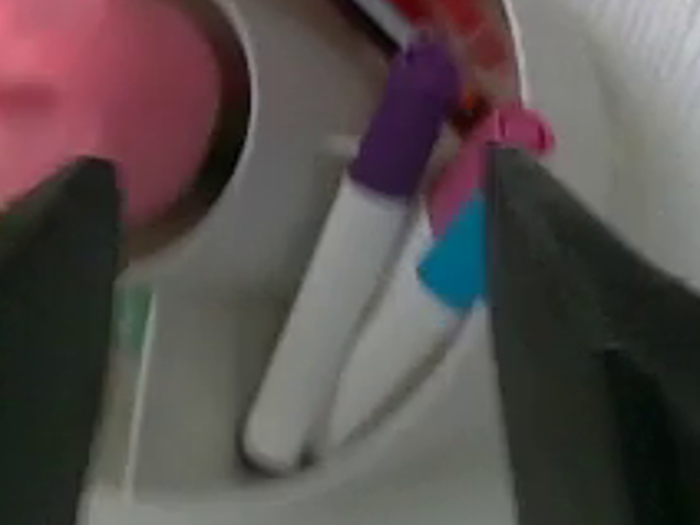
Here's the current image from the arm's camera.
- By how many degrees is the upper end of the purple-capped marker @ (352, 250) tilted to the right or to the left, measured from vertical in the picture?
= 23° to the right
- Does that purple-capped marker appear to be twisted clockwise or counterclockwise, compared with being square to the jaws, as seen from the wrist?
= clockwise
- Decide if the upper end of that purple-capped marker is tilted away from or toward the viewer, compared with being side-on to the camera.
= toward the viewer
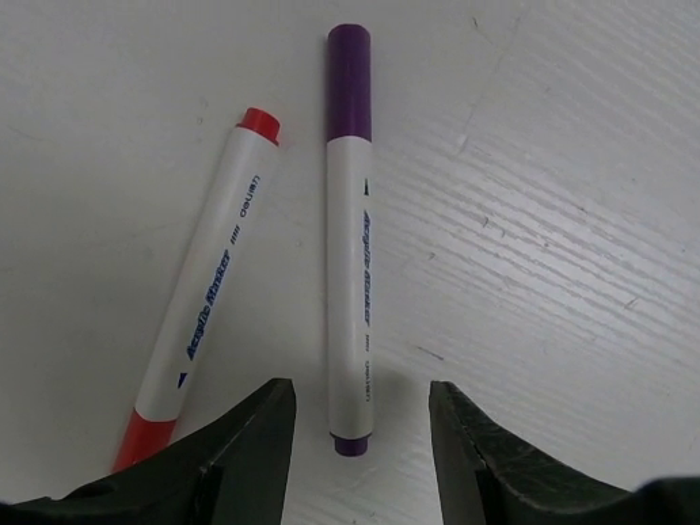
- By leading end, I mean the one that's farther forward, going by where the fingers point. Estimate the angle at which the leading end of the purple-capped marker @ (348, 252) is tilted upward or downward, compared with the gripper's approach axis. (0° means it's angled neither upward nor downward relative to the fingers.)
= 47° upward
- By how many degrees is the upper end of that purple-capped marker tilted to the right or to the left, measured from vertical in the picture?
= 0°
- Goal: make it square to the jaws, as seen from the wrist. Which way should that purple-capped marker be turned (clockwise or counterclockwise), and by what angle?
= turn it 1° counterclockwise
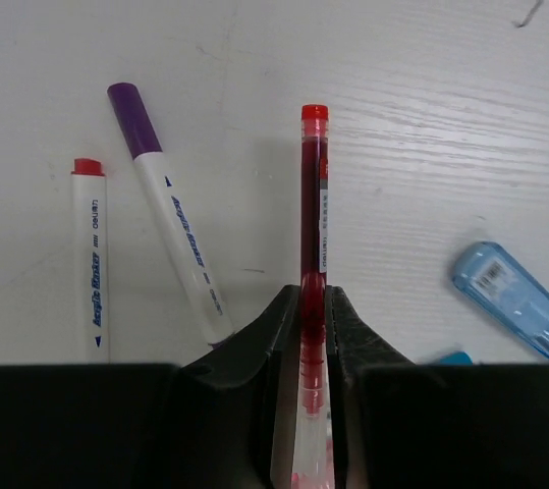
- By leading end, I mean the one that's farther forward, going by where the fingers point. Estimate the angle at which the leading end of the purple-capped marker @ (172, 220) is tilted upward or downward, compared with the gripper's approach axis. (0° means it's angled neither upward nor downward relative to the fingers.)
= 47° upward
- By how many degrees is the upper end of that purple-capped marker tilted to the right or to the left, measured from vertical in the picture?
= 22° to the left
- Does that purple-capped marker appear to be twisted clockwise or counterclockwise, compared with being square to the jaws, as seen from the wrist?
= counterclockwise
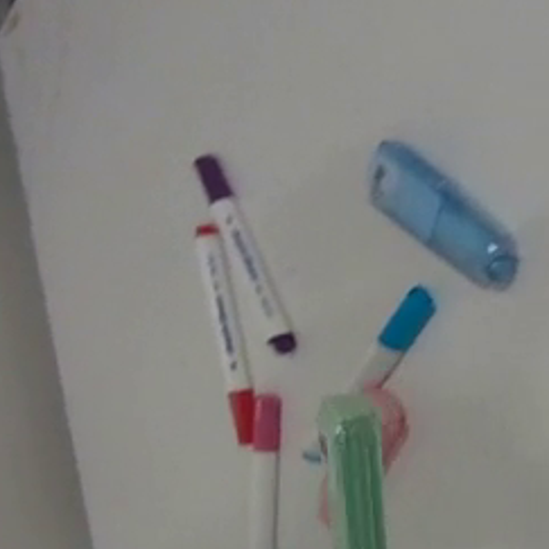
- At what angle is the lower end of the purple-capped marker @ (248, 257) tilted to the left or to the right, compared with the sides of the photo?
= 25° to the right
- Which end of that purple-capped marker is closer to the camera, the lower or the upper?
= the lower end
